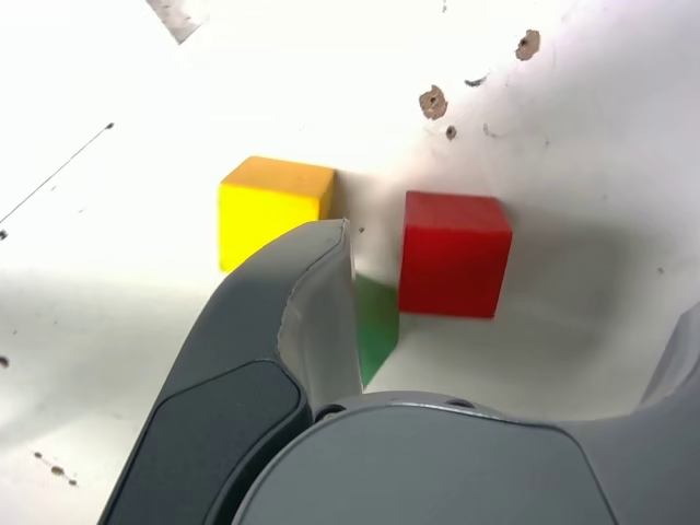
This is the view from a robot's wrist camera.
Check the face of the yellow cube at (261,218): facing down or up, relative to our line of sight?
Down

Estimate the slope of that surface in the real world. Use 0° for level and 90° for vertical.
1°

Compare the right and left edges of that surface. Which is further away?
Left

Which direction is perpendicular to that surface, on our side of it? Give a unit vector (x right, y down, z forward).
[-0.11, 0.46, -0.88]

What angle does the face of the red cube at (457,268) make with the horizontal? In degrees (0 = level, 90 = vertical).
5°

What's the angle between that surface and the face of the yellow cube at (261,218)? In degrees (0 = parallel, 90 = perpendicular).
4°

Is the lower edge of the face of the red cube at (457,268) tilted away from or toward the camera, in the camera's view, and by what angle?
Away by 25°

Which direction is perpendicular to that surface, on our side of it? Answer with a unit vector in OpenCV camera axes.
[-0.11, 0.41, -0.91]

